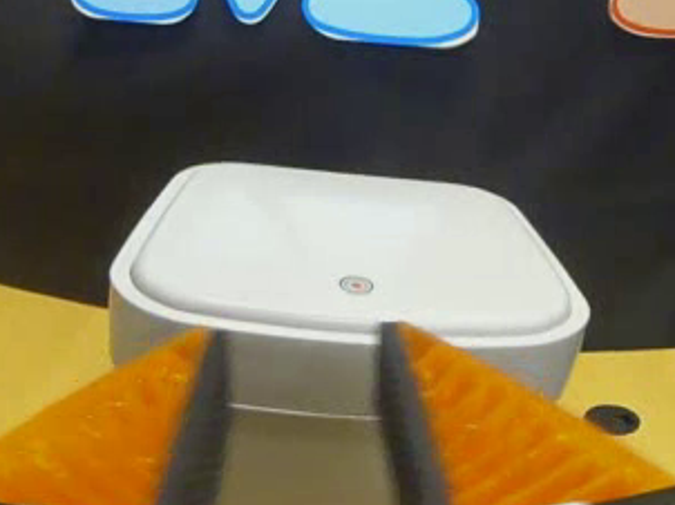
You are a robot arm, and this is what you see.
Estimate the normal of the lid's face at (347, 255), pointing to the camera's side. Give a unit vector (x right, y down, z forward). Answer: (0.11, -0.89, -0.44)
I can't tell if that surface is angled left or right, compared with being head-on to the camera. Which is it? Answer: right
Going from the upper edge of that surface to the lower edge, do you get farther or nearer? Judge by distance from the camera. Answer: nearer
